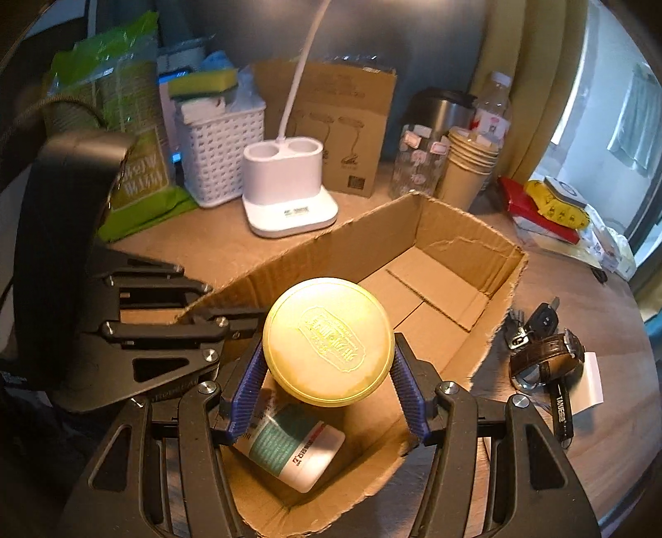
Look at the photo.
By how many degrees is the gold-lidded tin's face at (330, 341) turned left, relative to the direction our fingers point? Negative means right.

-2

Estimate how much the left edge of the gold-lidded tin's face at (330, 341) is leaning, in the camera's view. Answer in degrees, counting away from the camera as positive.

-2

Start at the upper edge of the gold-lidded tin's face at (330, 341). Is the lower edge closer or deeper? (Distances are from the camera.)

closer

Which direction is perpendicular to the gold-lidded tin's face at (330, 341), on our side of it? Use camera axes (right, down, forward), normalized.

(0.04, -0.44, -0.90)

